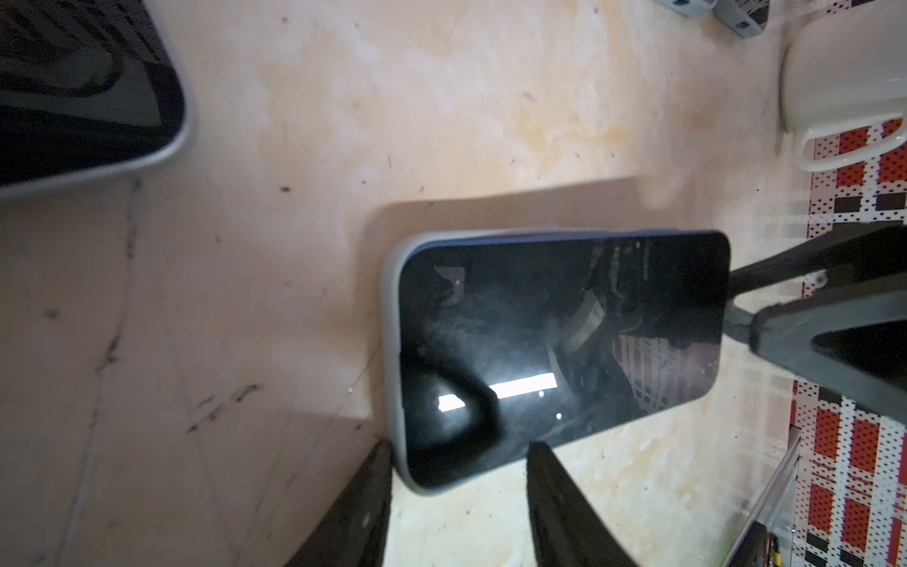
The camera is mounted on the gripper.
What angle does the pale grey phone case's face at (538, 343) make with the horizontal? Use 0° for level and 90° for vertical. 10°.
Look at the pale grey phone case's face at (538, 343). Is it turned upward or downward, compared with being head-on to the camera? Downward.
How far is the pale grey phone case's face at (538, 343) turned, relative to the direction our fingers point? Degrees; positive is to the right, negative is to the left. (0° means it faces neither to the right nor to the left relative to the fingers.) 24
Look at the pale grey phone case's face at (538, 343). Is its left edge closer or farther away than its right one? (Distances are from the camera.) Closer.
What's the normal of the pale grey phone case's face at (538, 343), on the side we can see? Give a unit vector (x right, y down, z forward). [0.39, 0.14, -0.91]
